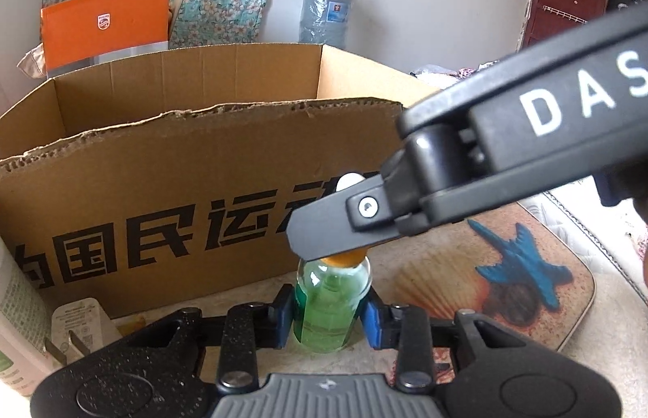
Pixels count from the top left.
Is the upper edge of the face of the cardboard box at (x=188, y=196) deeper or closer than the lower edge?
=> Closer
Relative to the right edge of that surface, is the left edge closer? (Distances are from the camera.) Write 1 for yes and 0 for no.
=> 1
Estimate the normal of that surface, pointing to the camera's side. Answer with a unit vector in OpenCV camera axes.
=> x=0.45, y=0.63, z=-0.63
